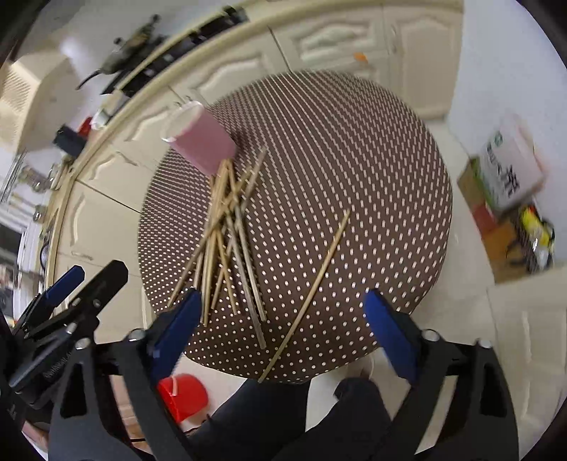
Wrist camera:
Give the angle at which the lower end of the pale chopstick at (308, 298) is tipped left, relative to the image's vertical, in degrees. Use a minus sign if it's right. 27
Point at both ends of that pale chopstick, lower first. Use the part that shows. (261, 383) and (349, 210)
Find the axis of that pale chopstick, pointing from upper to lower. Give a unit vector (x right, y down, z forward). (-0.45, 0.88, -0.17)
